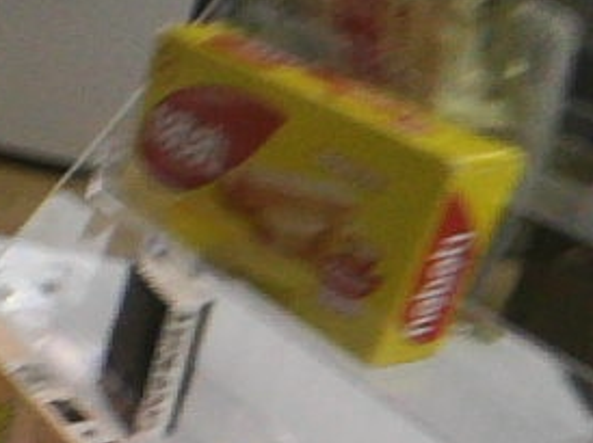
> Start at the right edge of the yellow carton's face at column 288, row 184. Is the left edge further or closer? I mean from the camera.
further
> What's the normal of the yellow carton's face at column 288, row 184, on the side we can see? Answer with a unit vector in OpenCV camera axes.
(-0.70, 0.04, -0.71)
